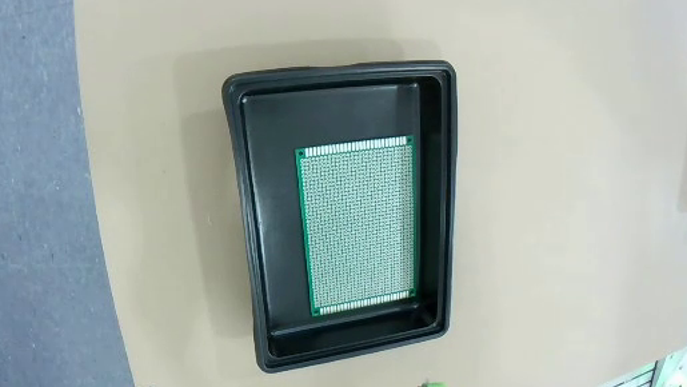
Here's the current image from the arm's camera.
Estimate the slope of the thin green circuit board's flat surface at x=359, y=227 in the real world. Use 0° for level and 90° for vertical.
1°.
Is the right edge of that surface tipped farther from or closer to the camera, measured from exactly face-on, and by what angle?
20° farther from the camera.
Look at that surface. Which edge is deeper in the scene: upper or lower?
The lower edge.
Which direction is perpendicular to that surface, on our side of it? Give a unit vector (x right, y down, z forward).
[0.30, 0.27, -0.92]
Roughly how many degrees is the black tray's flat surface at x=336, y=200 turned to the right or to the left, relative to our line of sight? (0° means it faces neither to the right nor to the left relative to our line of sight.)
17° to the right.
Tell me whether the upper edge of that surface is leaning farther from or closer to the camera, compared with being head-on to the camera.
Closer to the camera.
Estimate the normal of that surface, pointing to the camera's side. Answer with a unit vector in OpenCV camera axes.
[0.30, 0.26, -0.92]
